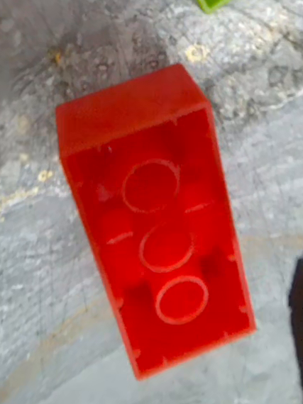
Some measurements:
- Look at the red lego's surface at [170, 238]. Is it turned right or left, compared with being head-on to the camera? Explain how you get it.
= Normal (right, down, forward): [0.19, 0.60, -0.78]
Result: right
